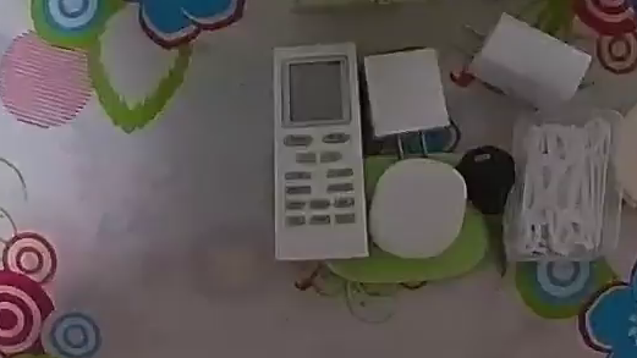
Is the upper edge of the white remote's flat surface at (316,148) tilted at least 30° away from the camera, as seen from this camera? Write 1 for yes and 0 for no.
0
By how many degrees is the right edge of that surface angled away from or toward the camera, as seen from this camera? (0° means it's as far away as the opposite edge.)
Toward by 6°.
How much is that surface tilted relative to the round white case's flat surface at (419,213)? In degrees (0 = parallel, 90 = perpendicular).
8°.
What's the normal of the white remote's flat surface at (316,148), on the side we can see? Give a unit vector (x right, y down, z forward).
(-0.10, -0.19, -0.98)
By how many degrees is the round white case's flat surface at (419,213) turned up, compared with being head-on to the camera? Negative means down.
4
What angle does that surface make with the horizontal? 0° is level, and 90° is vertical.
1°.
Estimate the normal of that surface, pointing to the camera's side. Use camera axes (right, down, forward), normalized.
(0.03, -0.12, -0.99)
